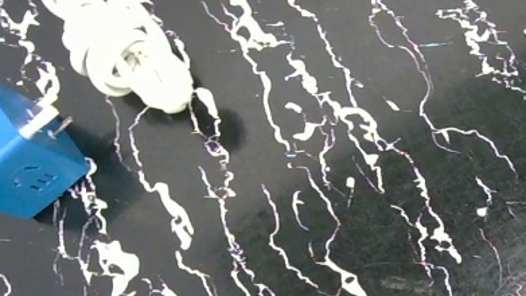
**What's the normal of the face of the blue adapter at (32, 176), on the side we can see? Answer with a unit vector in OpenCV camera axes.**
(0.55, 0.66, -0.52)

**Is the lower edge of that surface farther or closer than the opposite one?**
Farther

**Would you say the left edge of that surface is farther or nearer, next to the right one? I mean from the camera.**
Nearer

